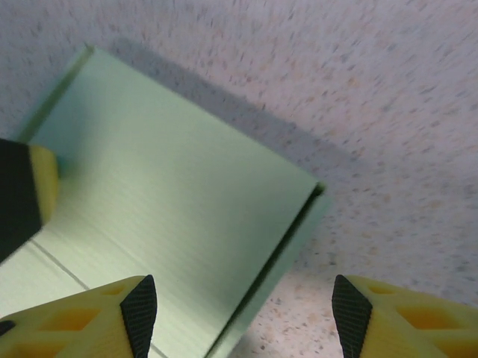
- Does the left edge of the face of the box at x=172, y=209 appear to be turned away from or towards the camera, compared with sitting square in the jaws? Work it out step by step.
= Normal (right, down, forward): [-0.17, -0.12, -0.98]
Line between the fingertips: [1.00, -0.01, -0.01]
Result: Away from the camera
